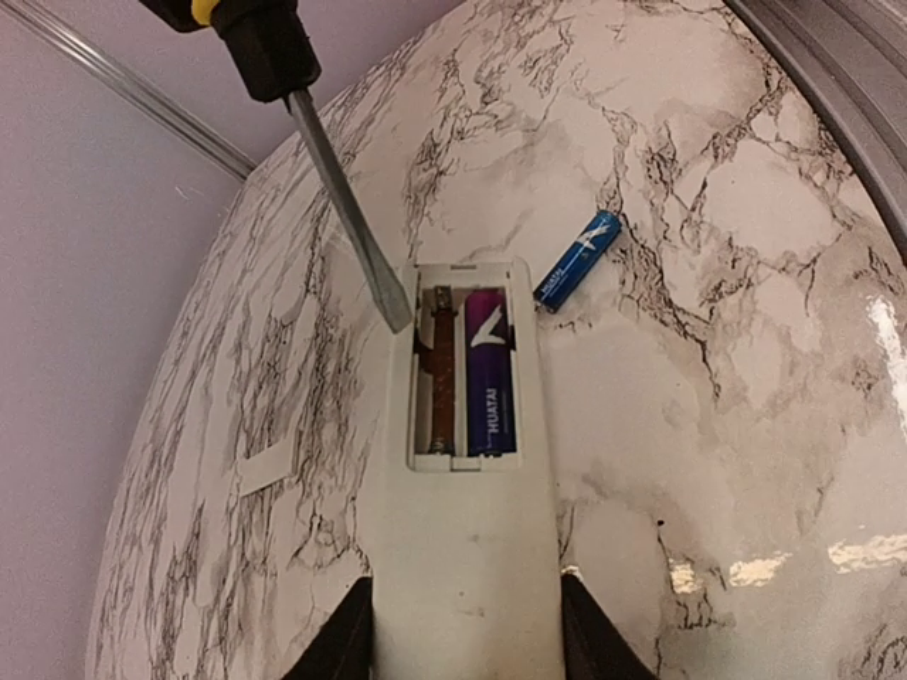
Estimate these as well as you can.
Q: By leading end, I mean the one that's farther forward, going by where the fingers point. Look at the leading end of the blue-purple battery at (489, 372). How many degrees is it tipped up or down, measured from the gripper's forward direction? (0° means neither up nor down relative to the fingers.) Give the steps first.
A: Ends: upper (485, 290); lower (492, 454)
Axis, lower to upper (right, down, forward): [0.00, -0.84, 0.55]
Fingers: [0.02, -0.39, 0.92]
Result: 34° up.
